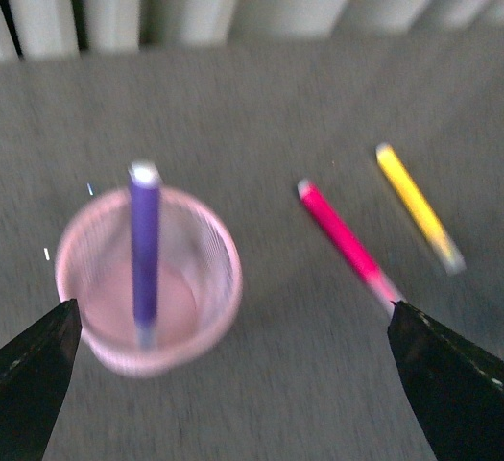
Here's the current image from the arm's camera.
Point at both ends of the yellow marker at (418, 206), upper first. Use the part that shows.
(379, 145) and (459, 271)
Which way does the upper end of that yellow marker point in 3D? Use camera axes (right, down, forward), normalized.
[-0.39, -0.87, 0.30]
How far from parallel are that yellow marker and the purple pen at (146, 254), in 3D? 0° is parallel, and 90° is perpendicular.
60°.
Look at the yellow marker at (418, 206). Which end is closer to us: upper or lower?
Lower.
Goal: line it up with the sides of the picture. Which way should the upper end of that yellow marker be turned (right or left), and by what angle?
Turn it right by 33°.
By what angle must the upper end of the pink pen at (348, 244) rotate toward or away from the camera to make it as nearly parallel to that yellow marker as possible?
Turn it away from the camera by 10°.
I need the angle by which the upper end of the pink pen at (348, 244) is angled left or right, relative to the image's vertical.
Left by 38°.
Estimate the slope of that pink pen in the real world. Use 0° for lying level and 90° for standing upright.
4°.
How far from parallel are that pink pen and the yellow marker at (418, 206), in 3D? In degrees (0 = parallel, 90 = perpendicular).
14°.
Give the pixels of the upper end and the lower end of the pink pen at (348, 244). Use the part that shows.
(299, 182) and (400, 311)
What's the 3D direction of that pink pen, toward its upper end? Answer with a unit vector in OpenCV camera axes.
[-0.57, -0.80, 0.16]
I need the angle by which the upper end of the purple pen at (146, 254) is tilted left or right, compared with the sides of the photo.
Right by 1°.
